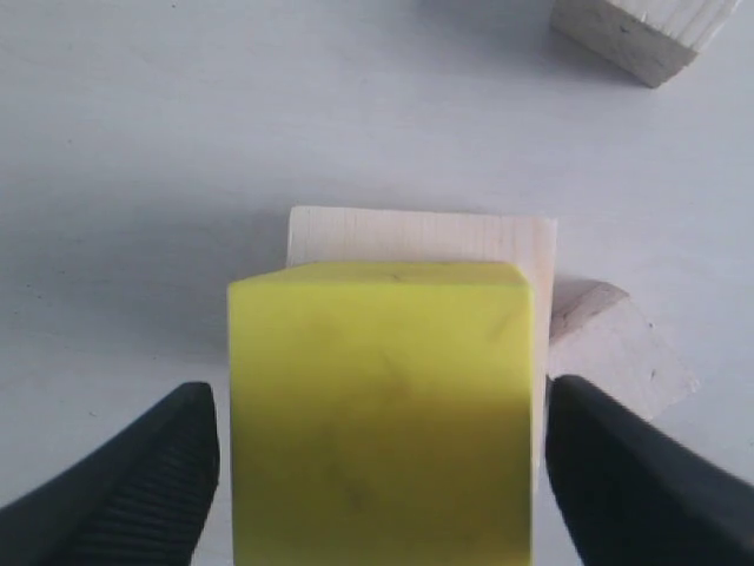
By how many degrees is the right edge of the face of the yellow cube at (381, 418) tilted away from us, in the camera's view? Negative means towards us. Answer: -9
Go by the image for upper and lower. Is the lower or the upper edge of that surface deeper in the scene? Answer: Lower
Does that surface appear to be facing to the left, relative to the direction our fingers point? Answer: Yes
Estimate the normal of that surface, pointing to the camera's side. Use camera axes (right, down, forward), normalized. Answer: (-0.16, 0.07, -0.98)
